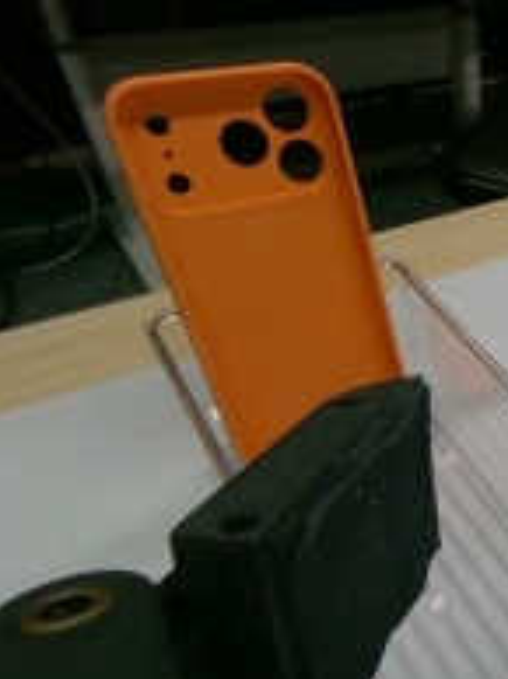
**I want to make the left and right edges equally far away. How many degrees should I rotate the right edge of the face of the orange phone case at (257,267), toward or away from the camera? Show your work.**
Normal (right, down, forward): (0.20, 0.24, -0.95)
Result: turn it toward the camera by 12 deg

